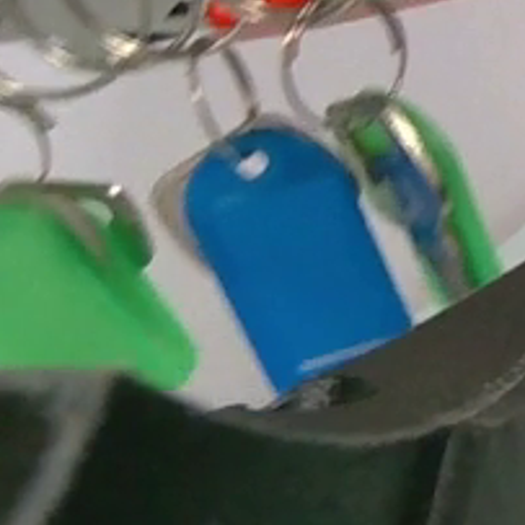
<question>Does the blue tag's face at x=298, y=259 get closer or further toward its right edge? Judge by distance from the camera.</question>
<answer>closer</answer>
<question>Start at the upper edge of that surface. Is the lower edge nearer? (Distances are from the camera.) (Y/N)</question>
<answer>N</answer>
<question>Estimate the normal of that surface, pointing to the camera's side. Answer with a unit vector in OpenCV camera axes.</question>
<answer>[-0.30, 0.44, -0.85]</answer>
